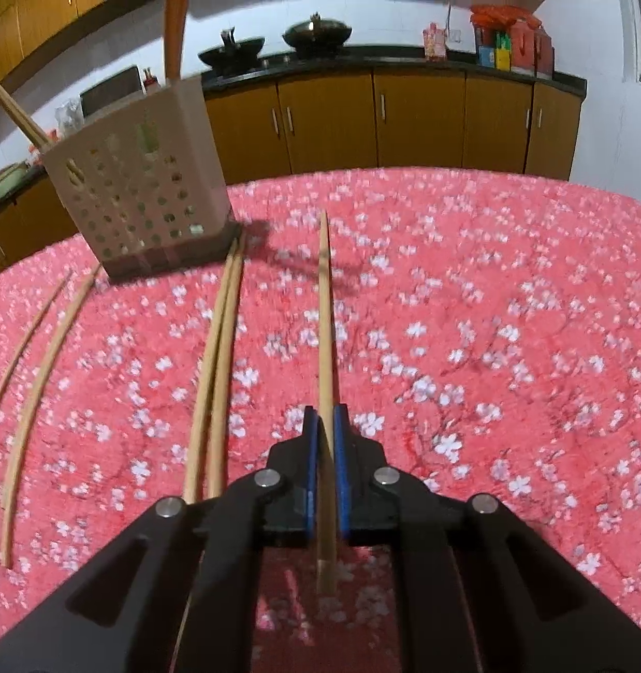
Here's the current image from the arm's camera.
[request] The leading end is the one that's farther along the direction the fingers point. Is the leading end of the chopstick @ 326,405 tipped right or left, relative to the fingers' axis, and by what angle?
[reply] 0 degrees
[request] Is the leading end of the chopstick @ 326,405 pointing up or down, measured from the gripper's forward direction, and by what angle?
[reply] up by 31 degrees
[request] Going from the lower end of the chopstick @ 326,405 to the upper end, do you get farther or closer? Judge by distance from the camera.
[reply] farther
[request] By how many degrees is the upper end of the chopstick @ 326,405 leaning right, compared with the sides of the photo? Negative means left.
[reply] 0
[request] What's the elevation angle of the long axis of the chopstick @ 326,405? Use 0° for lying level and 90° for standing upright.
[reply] 3 degrees
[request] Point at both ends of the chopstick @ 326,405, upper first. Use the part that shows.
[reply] 324,211 and 327,595
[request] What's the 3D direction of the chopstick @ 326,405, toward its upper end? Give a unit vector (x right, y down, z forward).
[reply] x=0.01, y=-0.72, z=0.69
